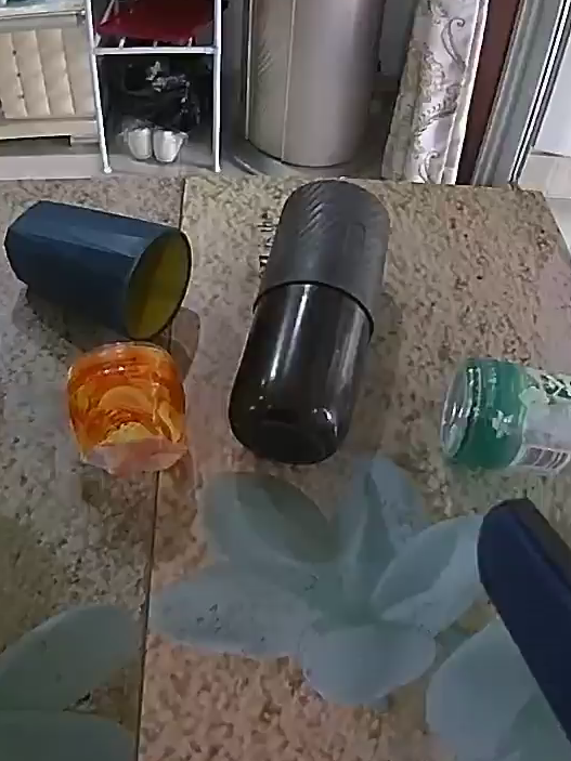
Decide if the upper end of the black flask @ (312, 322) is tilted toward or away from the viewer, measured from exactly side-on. away
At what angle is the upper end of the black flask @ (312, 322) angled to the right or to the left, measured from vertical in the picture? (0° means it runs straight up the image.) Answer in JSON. {"direction": "right", "degrees": 13}
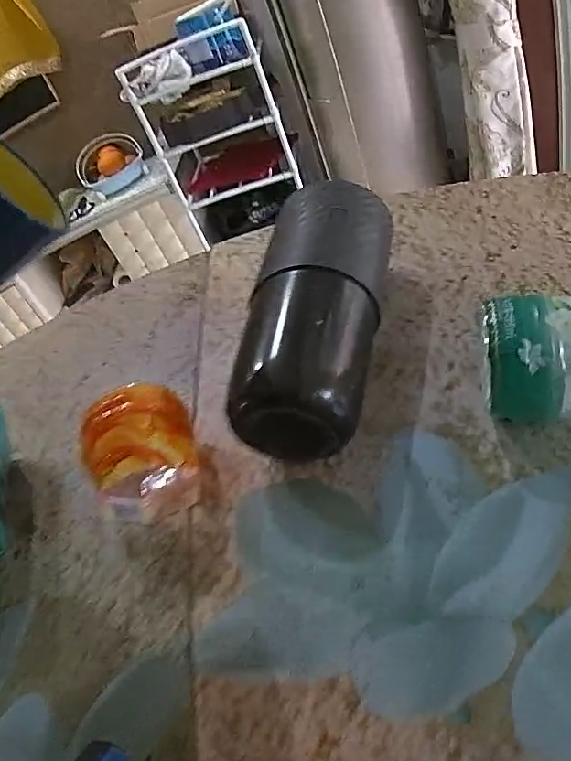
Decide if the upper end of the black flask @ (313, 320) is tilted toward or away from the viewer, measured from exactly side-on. away
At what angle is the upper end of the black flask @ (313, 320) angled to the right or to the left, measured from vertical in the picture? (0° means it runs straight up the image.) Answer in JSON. {"direction": "right", "degrees": 12}
